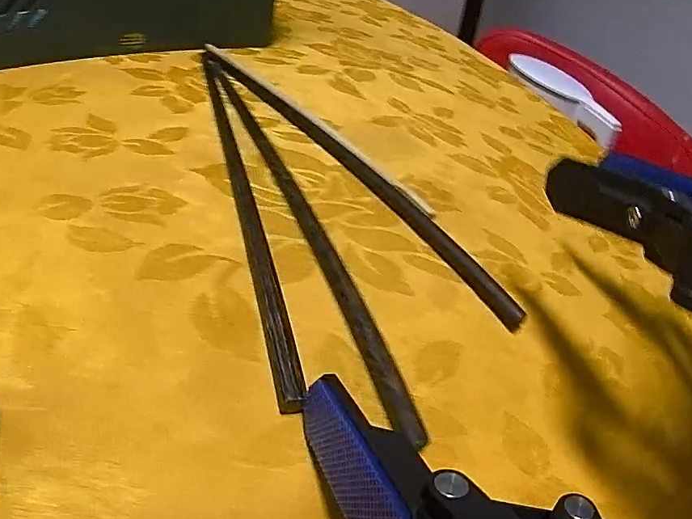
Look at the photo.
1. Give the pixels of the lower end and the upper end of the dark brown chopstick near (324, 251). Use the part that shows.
(417, 450) and (211, 62)
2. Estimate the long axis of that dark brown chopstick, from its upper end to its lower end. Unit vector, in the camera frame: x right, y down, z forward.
x=0.38, y=0.67, z=-0.64
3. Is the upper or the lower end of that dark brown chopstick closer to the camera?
lower
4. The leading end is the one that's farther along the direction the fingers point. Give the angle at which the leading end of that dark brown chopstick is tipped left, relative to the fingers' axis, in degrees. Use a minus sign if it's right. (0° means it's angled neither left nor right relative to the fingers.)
6
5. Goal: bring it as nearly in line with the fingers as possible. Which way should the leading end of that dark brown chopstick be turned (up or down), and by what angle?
turn it 26 degrees down
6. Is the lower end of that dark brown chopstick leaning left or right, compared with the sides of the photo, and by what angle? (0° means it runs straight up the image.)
28 degrees right
